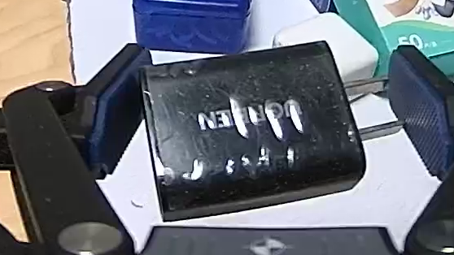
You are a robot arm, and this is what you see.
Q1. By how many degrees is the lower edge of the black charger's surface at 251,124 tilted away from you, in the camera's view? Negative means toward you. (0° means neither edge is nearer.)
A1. -23

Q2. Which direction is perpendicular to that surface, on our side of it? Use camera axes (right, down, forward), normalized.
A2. x=0.05, y=-0.38, z=-0.92

